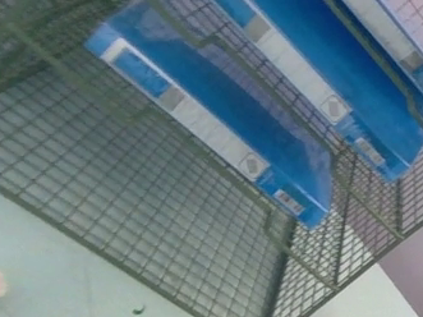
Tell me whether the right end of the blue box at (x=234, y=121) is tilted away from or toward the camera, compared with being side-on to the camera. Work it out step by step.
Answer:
Ends: right (x=333, y=206); left (x=111, y=15)
Axis, left to right (right, down, forward): x=0.76, y=0.63, z=0.18
Result: away from the camera
